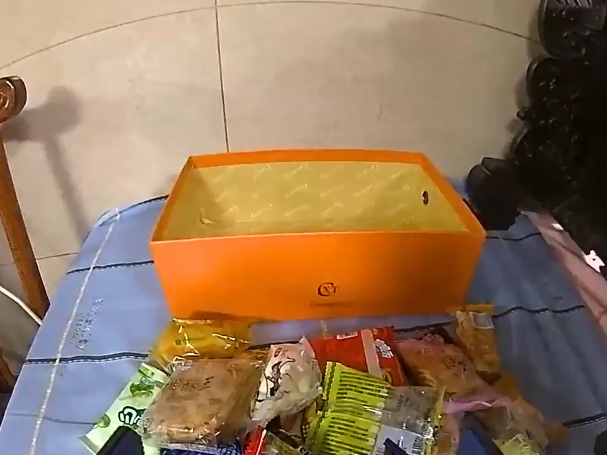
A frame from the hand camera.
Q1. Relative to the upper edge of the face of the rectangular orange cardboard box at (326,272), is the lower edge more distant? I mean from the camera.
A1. Yep.

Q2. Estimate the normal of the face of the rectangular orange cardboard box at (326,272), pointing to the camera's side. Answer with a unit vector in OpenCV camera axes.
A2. x=0.07, y=0.54, z=-0.84

